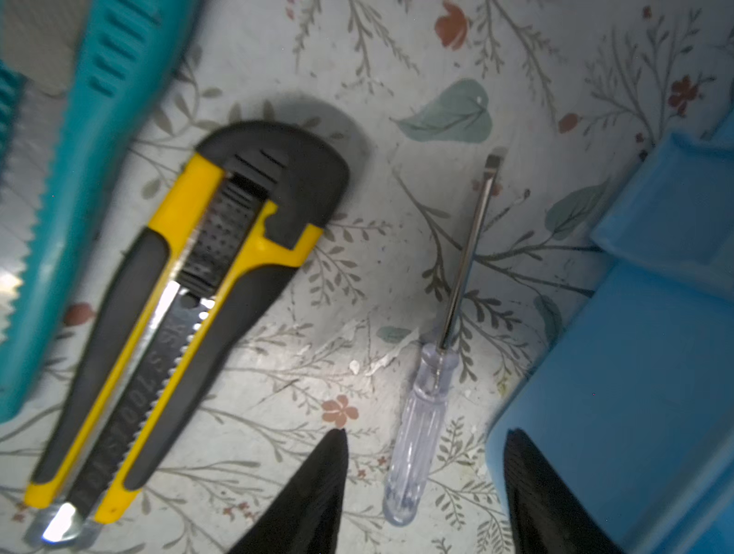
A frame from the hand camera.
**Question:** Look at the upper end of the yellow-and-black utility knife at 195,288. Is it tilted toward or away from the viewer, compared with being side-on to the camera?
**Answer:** toward

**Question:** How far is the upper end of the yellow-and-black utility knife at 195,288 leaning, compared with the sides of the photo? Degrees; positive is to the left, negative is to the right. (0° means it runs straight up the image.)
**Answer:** -33

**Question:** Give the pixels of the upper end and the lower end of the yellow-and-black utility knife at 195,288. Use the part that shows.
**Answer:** 301,123 and 33,543

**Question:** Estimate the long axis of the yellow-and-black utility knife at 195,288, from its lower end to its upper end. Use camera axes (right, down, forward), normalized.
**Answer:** [0.58, -0.77, -0.26]

